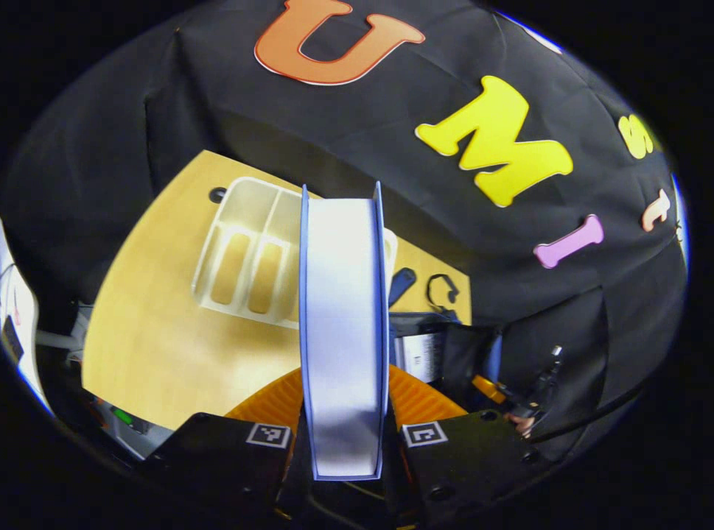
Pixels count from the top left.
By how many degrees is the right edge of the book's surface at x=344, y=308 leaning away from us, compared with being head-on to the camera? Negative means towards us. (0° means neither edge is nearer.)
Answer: 2
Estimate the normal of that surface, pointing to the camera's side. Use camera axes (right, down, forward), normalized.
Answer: (0.09, -0.21, -0.97)
